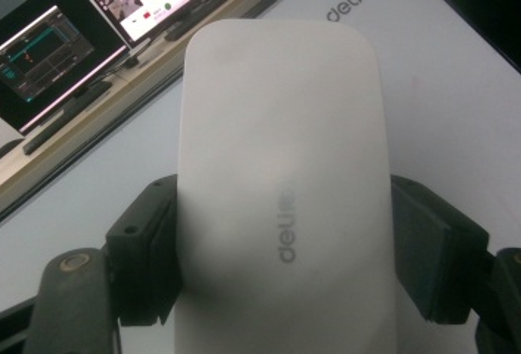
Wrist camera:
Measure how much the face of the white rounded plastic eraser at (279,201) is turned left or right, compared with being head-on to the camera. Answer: 6 degrees right
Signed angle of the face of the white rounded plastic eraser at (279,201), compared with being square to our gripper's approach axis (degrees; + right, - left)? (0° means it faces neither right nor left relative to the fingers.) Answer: 1
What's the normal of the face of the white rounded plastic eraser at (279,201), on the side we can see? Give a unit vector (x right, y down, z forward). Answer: (0.04, -0.20, -0.98)
